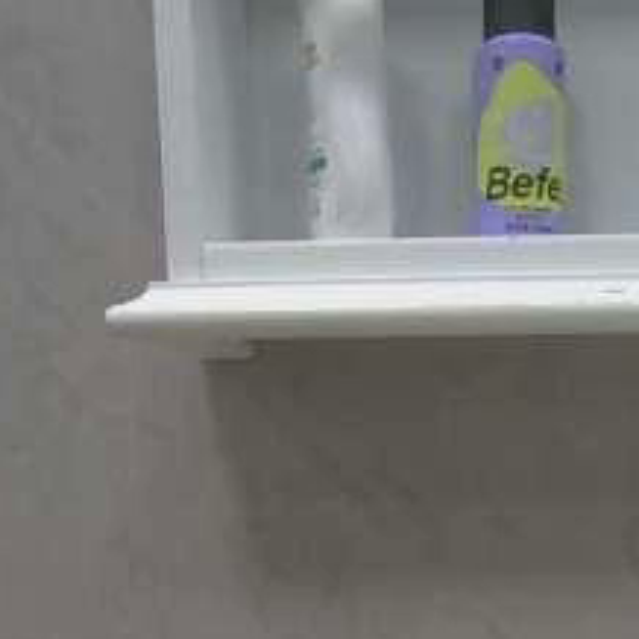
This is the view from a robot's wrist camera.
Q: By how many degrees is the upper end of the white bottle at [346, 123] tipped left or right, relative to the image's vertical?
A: 4° left
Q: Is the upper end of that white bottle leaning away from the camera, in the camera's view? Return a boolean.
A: true
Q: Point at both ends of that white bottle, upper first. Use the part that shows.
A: [337, 1] and [355, 236]
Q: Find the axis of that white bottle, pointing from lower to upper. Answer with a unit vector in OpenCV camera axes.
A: [-0.06, -0.96, 0.26]
